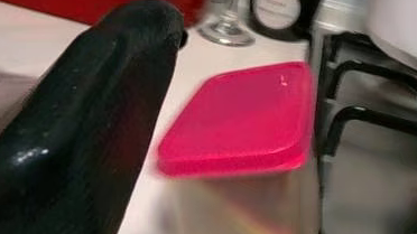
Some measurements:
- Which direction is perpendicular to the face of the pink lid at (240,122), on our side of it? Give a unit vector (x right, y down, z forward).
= [-0.20, -0.88, -0.43]
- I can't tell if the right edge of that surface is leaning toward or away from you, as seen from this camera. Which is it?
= Toward me
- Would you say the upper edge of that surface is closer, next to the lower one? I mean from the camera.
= No
